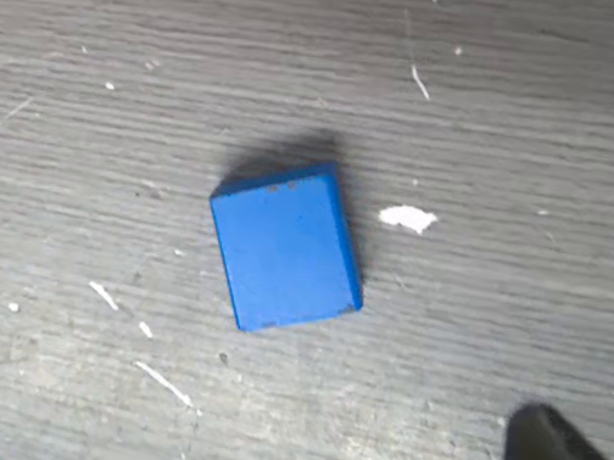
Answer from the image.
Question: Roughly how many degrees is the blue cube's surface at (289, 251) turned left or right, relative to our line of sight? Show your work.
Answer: Normal (right, down, forward): x=-0.10, y=0.26, z=-0.96
Result: Left by 7 degrees

